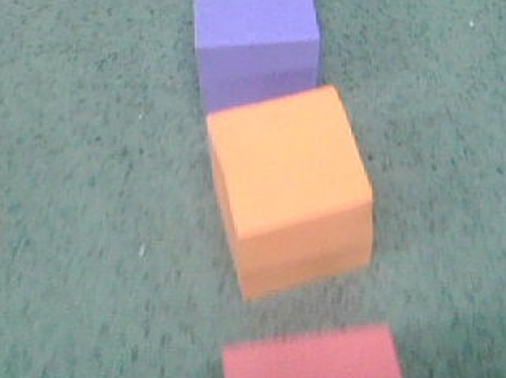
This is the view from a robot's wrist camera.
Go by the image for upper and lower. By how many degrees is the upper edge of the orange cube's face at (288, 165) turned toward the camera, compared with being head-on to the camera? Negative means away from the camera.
-32
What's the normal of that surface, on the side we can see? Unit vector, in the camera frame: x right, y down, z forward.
x=-0.05, y=-0.50, z=-0.86
